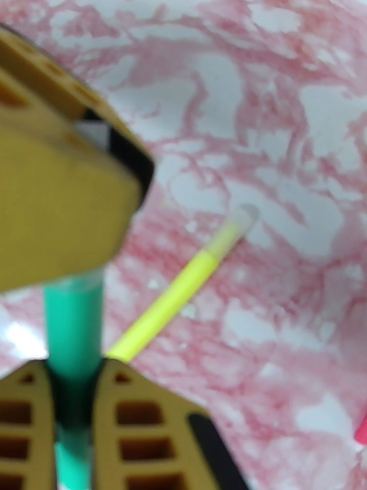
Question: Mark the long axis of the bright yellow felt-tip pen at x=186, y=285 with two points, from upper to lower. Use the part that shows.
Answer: x=252, y=204 and x=112, y=360

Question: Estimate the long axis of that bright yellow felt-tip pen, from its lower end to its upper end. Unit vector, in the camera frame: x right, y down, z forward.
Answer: (0.66, -0.74, 0.10)

